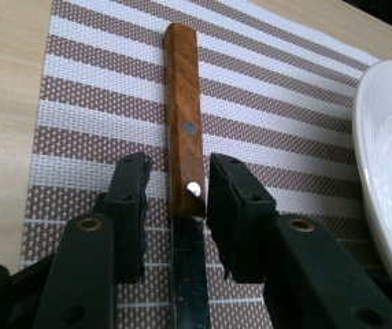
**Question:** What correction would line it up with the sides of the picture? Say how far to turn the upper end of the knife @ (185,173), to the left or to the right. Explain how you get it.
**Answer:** Ends: upper (181,23); lower (189,328)
Result: turn it 2° to the right

